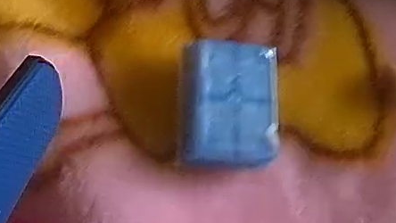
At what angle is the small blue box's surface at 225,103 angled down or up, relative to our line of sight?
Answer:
up by 17 degrees
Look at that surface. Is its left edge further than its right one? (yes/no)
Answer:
no
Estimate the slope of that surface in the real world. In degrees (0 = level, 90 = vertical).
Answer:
9 degrees
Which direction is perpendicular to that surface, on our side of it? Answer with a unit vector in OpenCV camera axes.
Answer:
x=0.23, y=-0.27, z=-0.93
